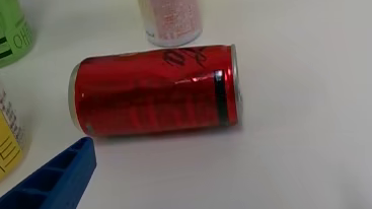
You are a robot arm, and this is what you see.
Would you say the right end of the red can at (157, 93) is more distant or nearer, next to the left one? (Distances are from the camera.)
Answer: Nearer.
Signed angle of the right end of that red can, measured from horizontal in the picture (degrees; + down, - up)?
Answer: -7
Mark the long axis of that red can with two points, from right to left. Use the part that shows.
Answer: (239, 83) and (68, 103)
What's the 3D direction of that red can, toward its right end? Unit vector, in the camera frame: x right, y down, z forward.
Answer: (0.98, -0.10, -0.18)
